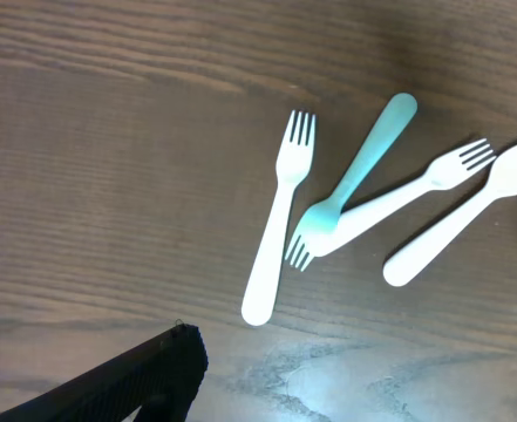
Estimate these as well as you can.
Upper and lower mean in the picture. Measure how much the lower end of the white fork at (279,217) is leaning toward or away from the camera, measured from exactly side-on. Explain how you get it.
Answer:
Ends: lower (252,325); upper (305,112)
Axis, upper to lower (right, down, forward): (-0.24, 0.97, -0.03)
Result: toward the camera by 2°
